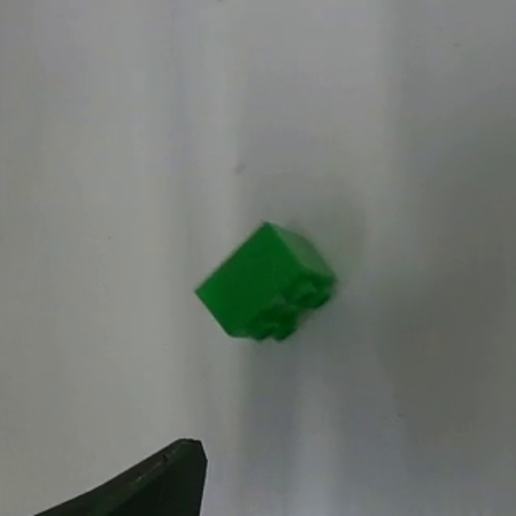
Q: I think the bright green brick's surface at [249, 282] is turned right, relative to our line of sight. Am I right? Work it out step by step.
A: Normal (right, down, forward): (-0.36, -0.09, -0.93)
Result: No.
